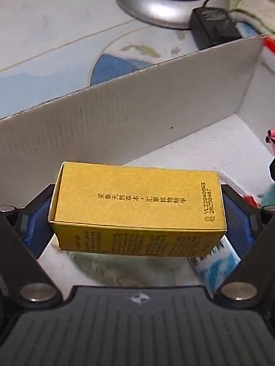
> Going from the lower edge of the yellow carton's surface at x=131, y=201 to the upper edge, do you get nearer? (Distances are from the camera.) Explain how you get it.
Normal (right, down, forward): [0.08, -0.55, -0.83]
Result: no
